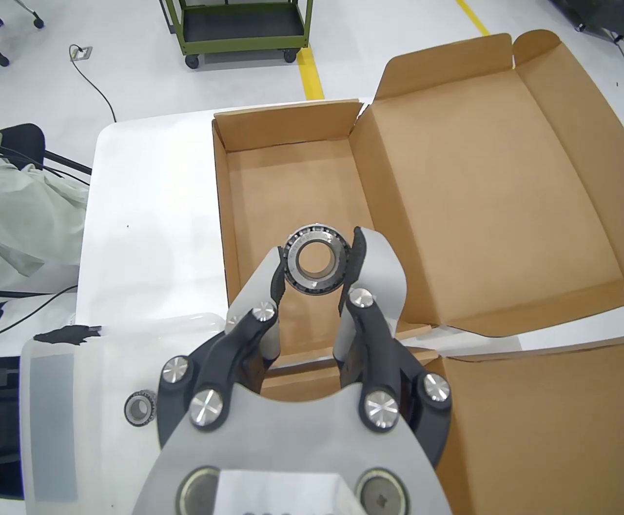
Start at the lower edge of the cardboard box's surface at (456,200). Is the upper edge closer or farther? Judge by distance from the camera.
farther
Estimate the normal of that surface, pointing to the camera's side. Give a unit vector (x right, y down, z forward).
(-0.25, -0.16, -0.95)
